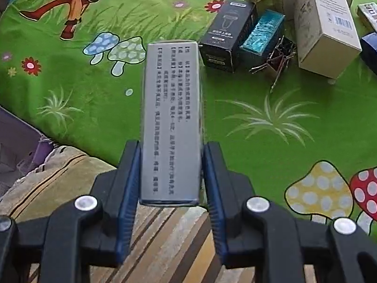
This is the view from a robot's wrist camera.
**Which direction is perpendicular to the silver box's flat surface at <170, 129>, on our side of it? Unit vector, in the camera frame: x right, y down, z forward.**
[-0.10, -0.26, -0.96]

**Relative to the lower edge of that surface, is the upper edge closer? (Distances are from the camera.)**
No

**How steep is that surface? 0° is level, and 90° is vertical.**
11°

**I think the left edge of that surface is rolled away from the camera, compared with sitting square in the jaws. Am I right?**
Yes

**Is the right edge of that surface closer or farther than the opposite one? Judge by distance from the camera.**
Closer

